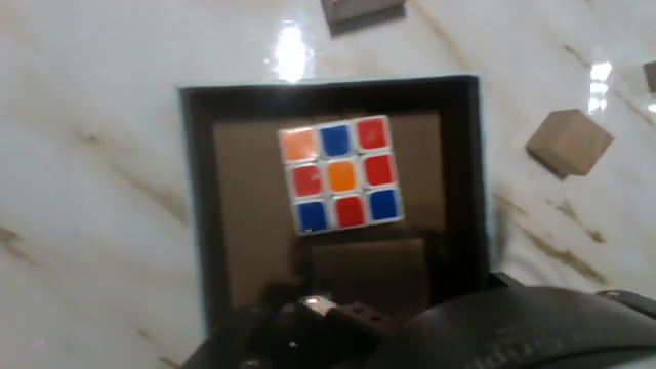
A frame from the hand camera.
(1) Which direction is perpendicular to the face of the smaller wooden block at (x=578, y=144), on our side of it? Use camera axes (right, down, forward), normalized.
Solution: (0.03, 0.14, -0.99)
